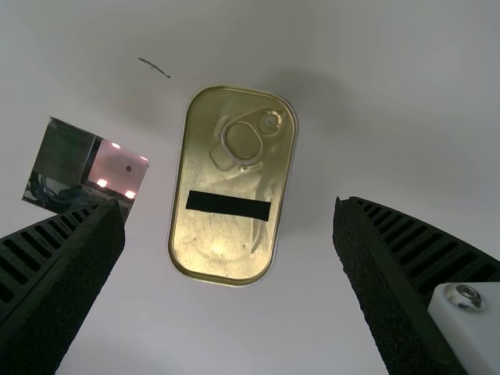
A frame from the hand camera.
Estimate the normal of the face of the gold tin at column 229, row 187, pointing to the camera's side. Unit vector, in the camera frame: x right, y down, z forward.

(0.00, 0.09, -1.00)

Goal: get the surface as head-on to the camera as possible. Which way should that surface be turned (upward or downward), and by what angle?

turn it 5° upward

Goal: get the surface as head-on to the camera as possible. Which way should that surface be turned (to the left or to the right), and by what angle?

turn it 4° to the right

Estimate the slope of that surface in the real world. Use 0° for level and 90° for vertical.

2°

